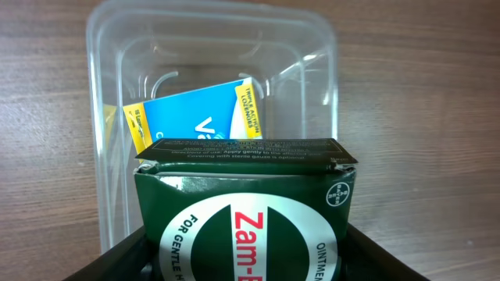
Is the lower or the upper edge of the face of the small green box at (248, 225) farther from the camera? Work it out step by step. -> Normal (right, down, forward): x=-0.03, y=0.31, z=-0.95
Result: lower
